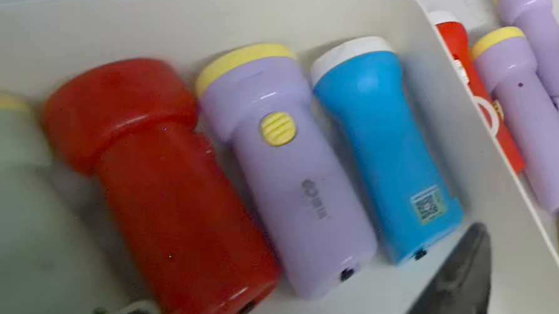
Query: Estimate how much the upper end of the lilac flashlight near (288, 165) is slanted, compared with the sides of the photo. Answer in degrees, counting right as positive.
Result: -24
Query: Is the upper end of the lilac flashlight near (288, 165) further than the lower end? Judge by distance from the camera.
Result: yes
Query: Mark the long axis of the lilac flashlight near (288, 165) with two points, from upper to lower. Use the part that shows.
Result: (237, 49) and (340, 283)
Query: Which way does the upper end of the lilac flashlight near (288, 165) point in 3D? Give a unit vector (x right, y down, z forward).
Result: [-0.39, -0.84, 0.37]
